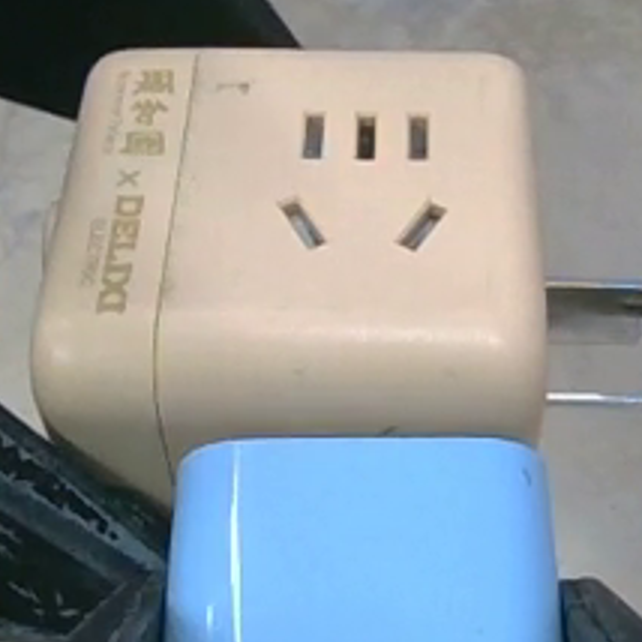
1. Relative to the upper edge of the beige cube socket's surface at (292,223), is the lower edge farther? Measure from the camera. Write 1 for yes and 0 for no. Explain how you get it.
Normal (right, down, forward): (-0.04, -0.58, -0.81)
Result: 0
